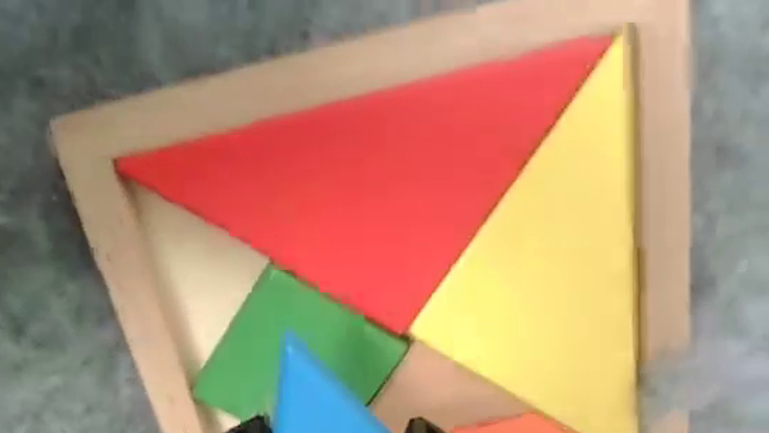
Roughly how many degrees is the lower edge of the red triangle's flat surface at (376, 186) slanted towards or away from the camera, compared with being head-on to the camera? 8° away
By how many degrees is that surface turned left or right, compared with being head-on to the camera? 7° right
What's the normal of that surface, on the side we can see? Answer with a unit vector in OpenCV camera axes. [0.13, 0.19, -0.97]
